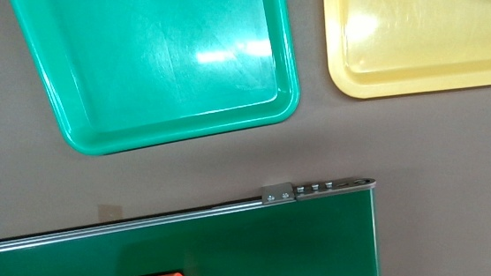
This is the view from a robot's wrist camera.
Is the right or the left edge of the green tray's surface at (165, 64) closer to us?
Right.
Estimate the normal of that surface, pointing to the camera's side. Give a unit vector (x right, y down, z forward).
x=-0.09, y=0.12, z=-0.99
